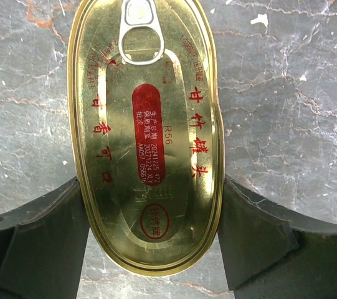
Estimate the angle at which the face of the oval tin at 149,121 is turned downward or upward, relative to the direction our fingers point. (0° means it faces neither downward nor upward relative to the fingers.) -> up by 44 degrees
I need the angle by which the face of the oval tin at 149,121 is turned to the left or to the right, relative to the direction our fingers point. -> left by 2 degrees
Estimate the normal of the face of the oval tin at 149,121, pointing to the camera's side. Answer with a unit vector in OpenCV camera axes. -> x=0.03, y=0.12, z=-0.99
